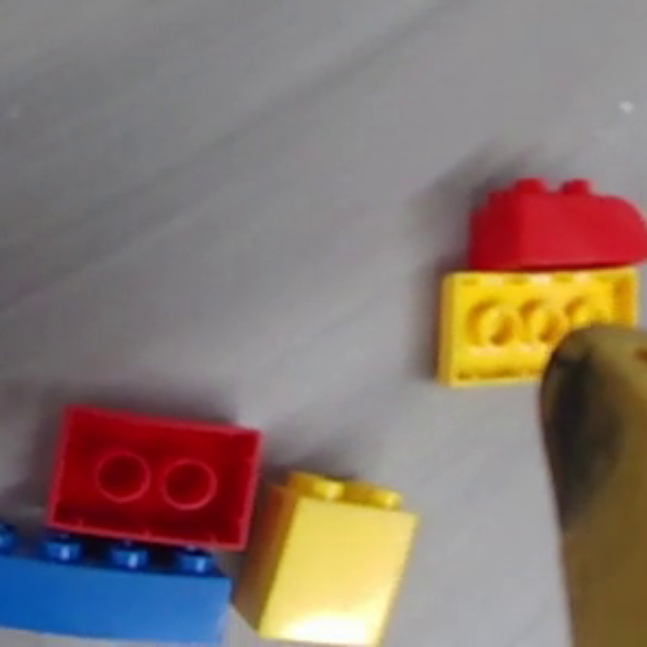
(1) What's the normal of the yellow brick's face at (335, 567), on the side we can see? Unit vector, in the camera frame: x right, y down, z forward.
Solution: (0.28, -0.05, -0.96)
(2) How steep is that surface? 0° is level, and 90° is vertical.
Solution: 1 deg.
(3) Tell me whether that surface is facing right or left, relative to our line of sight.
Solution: Right.
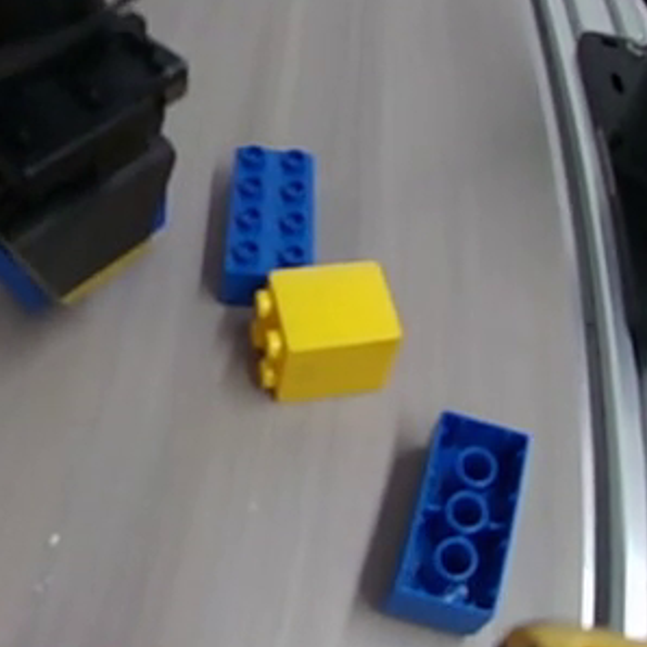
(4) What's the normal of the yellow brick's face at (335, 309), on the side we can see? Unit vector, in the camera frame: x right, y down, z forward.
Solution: (0.15, -0.55, -0.82)
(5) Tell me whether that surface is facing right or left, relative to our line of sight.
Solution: Right.
